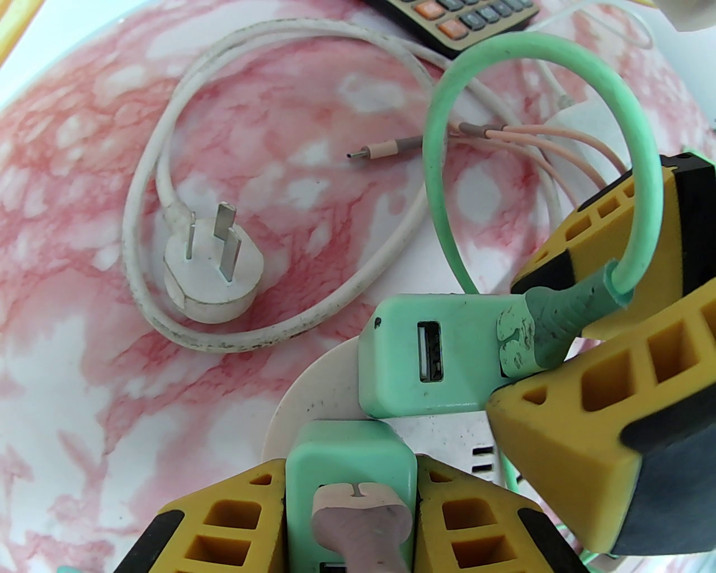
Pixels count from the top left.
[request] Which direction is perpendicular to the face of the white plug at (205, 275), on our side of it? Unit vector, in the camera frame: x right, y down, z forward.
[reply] (0.39, -0.48, -0.79)
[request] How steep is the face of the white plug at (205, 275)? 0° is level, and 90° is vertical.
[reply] 23 deg.
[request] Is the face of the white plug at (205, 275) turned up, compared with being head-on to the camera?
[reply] Yes.
